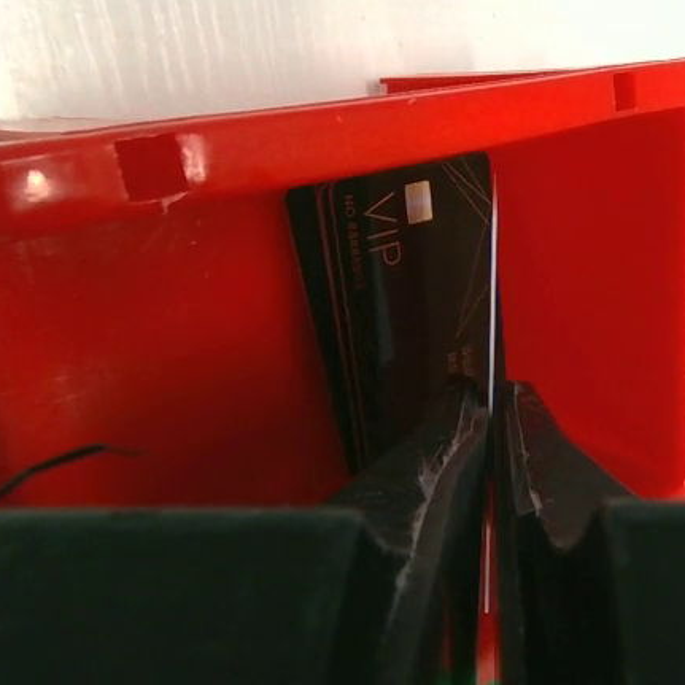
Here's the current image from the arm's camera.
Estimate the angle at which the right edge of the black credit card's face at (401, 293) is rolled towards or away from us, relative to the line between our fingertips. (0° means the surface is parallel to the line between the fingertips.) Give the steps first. Normal (right, down, forward): [0.48, 0.28, -0.83]
Line between the fingertips: [0.98, 0.01, -0.22]
Result: away by 41°
